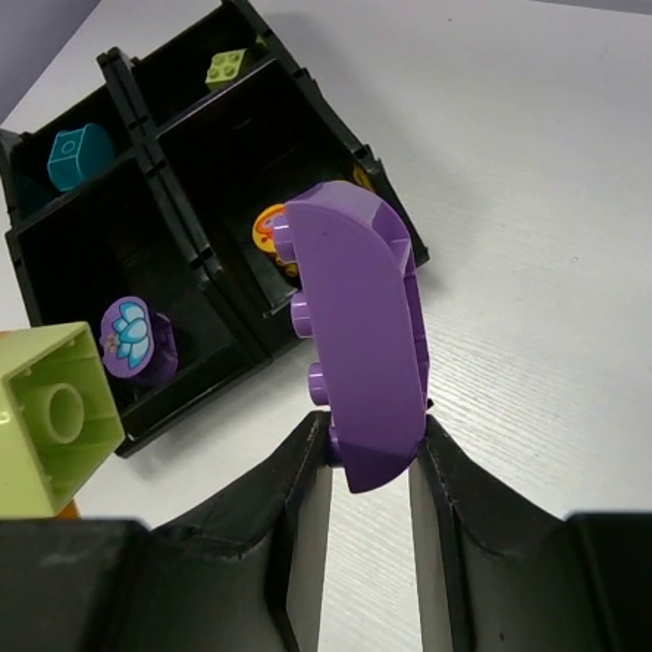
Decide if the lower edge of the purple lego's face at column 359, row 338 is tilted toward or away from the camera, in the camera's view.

Away

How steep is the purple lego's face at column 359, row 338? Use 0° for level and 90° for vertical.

49 deg

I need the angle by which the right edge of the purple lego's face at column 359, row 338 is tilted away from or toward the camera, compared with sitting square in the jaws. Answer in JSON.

{"direction": "toward", "degrees": 1}

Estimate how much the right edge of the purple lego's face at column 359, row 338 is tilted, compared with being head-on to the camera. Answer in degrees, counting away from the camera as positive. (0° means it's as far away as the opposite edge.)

-3

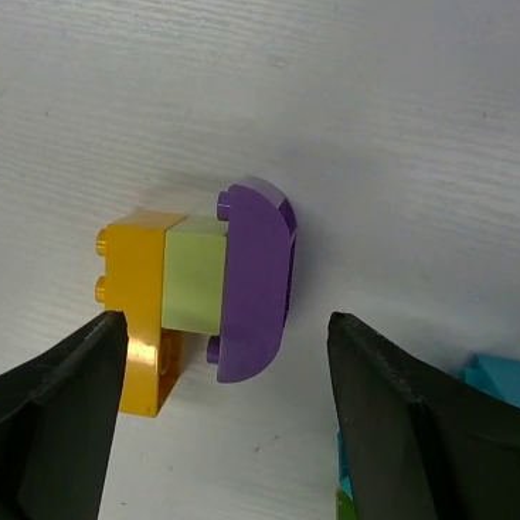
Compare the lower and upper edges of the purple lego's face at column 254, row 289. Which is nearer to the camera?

Upper

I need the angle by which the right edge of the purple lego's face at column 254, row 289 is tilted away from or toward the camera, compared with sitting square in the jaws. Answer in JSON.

{"direction": "toward", "degrees": 9}

